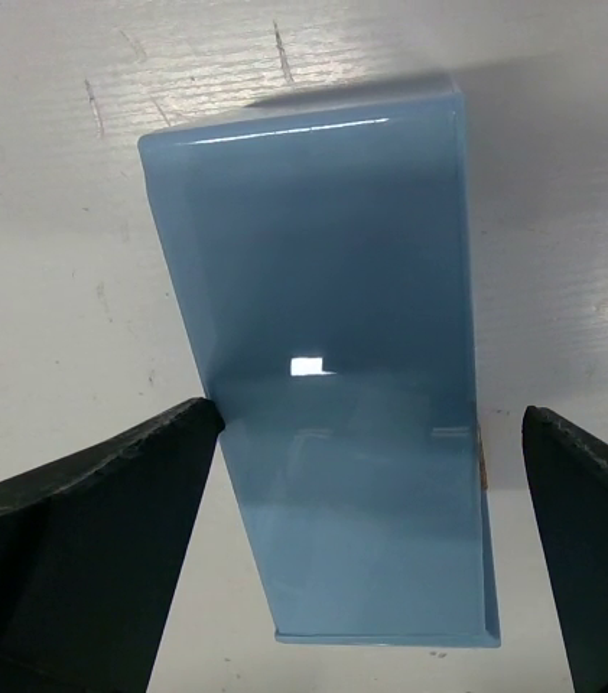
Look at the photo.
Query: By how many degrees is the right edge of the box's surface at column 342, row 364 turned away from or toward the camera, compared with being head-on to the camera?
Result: toward by 10°
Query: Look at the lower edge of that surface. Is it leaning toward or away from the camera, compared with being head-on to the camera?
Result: away
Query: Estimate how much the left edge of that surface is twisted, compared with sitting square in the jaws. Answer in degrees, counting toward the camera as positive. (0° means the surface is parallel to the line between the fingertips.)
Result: -4
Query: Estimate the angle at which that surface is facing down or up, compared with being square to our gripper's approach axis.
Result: up by 24°
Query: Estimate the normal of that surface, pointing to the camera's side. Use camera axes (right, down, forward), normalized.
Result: (-0.22, 0.44, -0.87)
